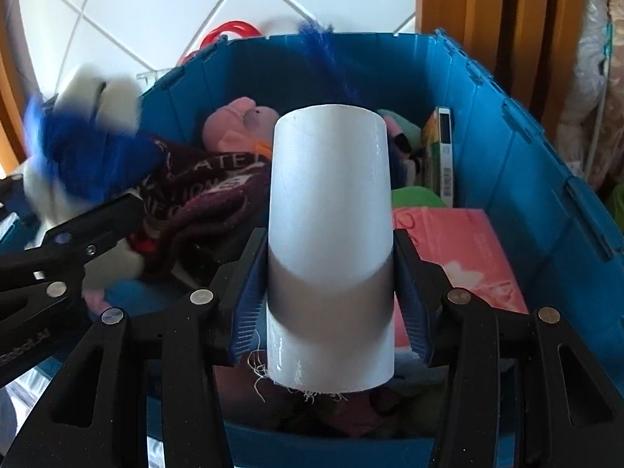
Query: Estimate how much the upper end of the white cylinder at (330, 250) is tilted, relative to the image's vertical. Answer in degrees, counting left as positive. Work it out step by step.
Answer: Ends: upper (327, 105); lower (334, 393)
Result: 1
